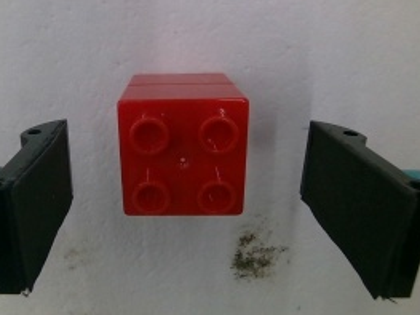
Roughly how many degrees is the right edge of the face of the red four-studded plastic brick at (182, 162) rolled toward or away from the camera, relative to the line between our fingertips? 2 degrees toward
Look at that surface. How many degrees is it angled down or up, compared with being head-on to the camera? 21 degrees down
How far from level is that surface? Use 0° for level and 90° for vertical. 1 degree
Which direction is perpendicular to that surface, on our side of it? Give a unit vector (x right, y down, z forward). x=0.12, y=0.35, z=-0.93
